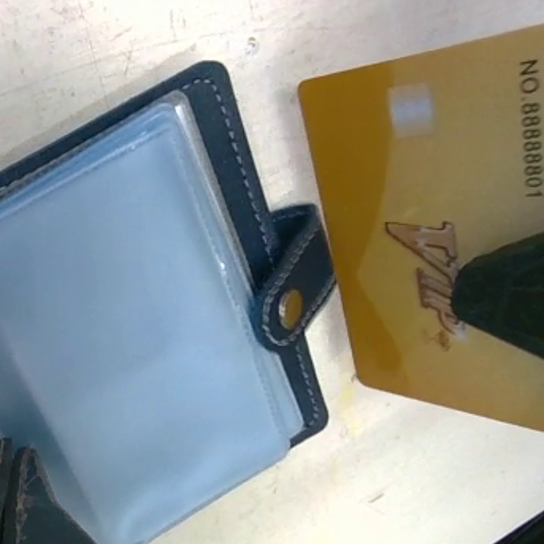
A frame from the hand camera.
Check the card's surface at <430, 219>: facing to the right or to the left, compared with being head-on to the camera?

to the left

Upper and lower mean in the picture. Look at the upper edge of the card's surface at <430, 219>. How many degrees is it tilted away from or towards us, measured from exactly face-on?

26 degrees towards us

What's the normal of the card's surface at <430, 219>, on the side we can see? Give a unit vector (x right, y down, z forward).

(-0.63, 0.43, -0.65)

